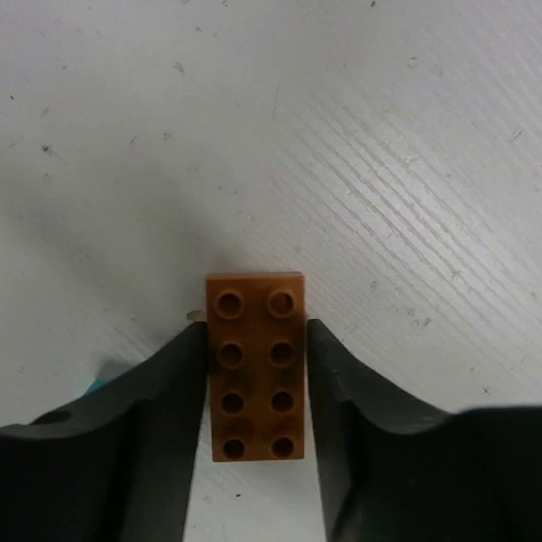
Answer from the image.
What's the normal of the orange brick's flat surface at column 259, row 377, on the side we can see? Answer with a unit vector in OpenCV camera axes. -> [0.04, 0.10, -0.99]
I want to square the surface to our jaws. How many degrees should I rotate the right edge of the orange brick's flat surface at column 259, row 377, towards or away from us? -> turn it towards us by 3°
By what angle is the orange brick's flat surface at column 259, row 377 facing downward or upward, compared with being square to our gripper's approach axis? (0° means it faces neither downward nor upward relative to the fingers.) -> upward by 44°
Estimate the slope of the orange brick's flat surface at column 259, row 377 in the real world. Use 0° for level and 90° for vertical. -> 4°
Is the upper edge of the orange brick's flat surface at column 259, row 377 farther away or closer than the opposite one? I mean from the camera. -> closer
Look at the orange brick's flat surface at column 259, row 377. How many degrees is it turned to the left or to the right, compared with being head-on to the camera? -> to the right by 1°
